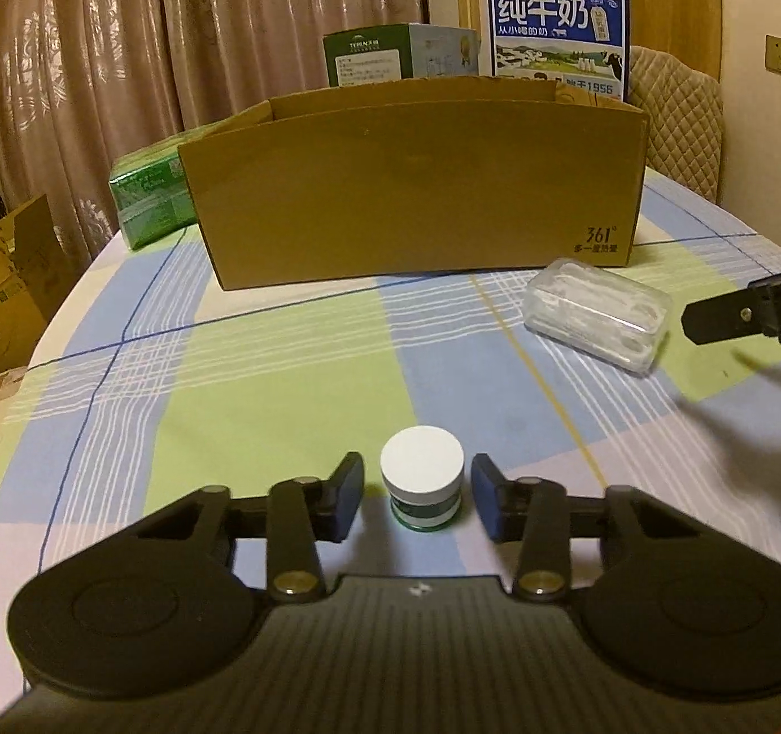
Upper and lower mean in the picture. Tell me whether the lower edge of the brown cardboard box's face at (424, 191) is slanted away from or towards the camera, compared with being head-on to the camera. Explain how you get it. Normal (right, down, forward): (-0.04, 0.70, -0.71)
Result: Away.
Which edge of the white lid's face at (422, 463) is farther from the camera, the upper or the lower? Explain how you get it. Normal (right, down, forward): (-0.10, -0.71, -0.70)
Result: Upper.
